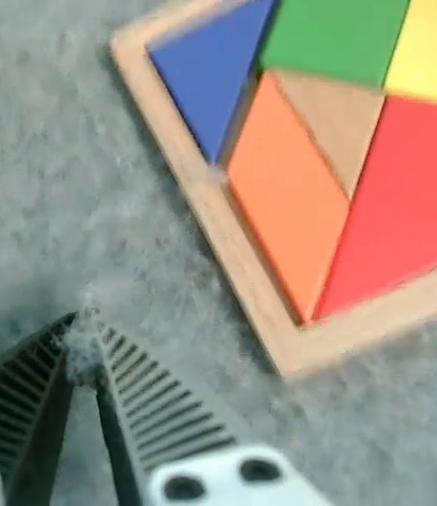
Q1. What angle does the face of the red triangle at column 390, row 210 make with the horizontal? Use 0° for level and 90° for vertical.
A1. 0 degrees.

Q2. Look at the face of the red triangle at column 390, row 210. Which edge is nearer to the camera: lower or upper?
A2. The lower edge.

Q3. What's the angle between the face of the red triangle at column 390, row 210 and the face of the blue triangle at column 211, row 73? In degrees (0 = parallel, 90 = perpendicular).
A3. 2 degrees.

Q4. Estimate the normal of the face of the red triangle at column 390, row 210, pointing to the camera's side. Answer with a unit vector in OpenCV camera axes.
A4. [-0.02, -0.23, -0.97]

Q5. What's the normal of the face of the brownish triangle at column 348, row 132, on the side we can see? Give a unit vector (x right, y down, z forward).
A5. [-0.08, -0.27, -0.96]

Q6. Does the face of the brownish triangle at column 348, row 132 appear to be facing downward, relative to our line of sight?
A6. No.

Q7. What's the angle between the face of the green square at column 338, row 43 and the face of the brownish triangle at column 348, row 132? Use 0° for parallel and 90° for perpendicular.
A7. 5 degrees.

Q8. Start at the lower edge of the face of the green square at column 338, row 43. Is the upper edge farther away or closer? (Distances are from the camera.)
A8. Farther away.

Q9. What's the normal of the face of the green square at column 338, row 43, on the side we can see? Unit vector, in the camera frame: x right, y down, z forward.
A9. [0.01, -0.25, -0.97]

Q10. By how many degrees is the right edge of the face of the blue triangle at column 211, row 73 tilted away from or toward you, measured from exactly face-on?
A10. Toward me by 4 degrees.

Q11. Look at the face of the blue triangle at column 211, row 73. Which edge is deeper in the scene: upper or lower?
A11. The upper edge.

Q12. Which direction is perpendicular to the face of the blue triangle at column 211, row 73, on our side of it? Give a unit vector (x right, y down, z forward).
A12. [-0.01, -0.26, -0.96]

